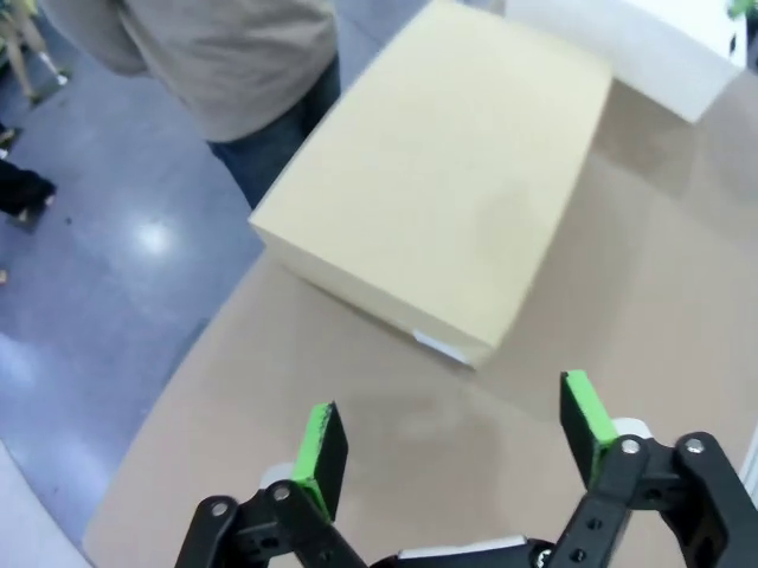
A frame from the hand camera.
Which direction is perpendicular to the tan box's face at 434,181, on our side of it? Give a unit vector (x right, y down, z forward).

(-0.07, -0.32, -0.95)

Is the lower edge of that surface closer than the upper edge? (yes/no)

Yes.

